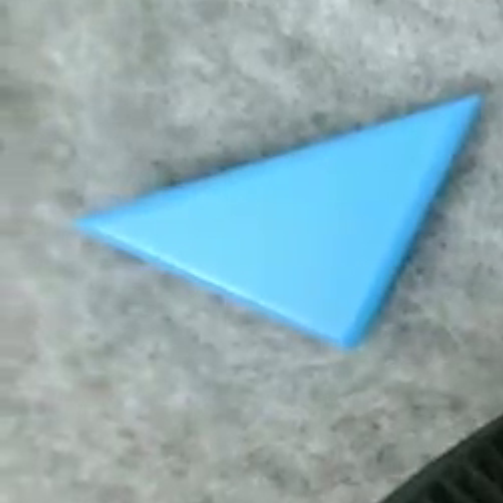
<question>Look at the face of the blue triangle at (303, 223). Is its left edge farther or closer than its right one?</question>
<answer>farther</answer>
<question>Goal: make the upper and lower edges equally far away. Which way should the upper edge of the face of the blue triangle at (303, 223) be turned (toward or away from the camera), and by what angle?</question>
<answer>turn it 3° away from the camera</answer>
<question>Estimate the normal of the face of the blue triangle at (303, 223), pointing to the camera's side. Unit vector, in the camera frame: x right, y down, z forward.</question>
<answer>[-0.29, 0.09, -0.95]</answer>
